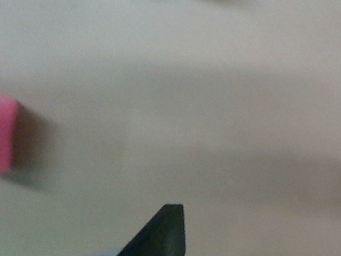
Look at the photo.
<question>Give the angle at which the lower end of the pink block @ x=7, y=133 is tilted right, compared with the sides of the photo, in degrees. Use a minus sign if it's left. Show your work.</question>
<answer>Ends: lower x=4, y=173; upper x=9, y=95
Result: -4</answer>
